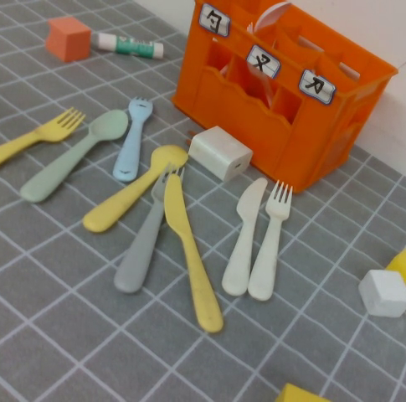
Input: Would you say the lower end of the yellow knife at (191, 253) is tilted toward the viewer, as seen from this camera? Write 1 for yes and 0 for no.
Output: 1
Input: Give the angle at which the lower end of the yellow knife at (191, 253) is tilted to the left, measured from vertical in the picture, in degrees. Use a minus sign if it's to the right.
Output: -18
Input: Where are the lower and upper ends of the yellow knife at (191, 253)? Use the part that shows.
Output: (216, 332) and (165, 176)
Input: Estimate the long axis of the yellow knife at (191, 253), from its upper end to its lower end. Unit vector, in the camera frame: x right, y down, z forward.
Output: x=0.26, y=0.70, z=-0.67
